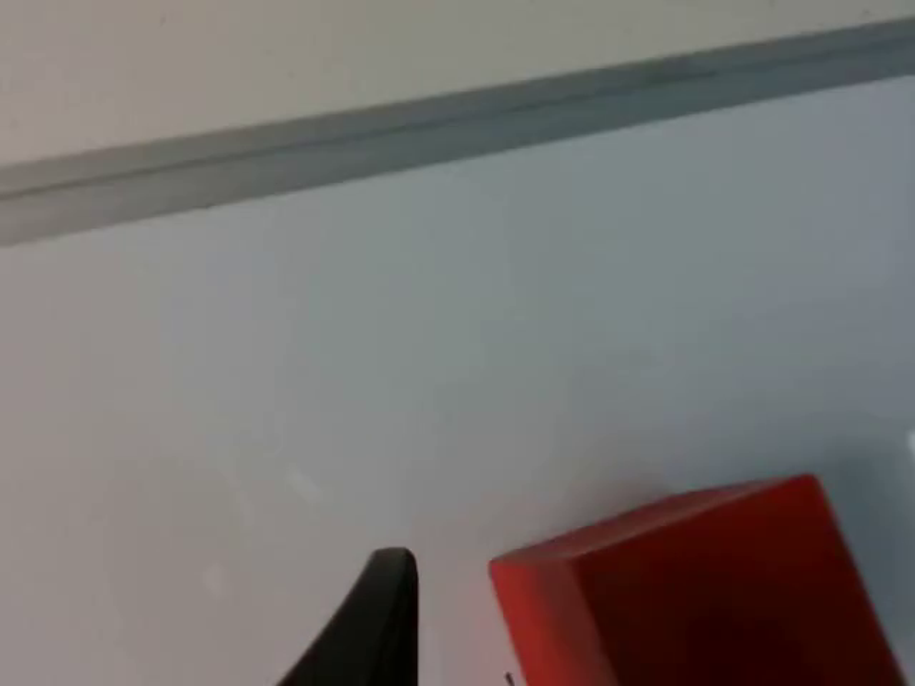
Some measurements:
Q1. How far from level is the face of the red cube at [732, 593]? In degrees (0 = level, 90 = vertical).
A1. 1°

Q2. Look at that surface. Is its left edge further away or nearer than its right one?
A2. Nearer

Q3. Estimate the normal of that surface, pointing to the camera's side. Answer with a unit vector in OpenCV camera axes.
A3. (0.24, -0.29, -0.93)

